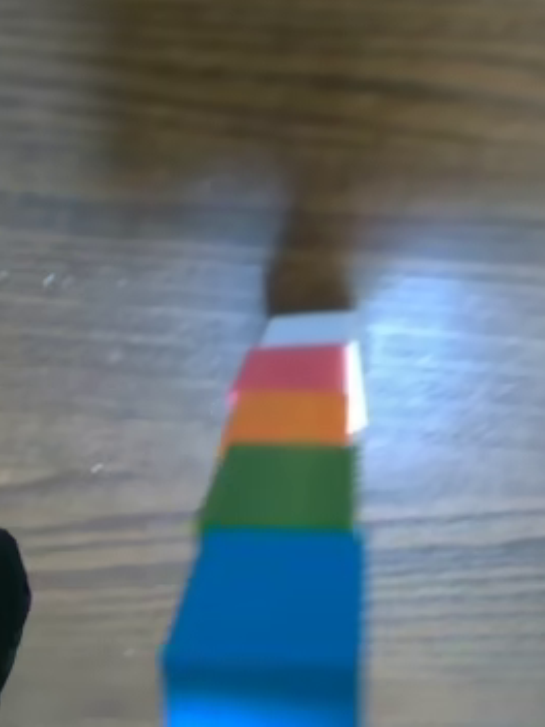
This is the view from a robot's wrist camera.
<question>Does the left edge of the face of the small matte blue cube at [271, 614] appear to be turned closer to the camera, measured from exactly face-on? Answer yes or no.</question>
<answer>no</answer>
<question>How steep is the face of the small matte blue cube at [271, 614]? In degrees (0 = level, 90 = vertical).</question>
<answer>80 degrees</answer>
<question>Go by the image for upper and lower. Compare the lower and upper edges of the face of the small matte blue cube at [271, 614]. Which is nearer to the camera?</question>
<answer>the lower edge</answer>
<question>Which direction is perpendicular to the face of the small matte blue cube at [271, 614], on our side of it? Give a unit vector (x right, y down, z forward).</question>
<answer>x=-0.11, y=-0.84, z=-0.54</answer>
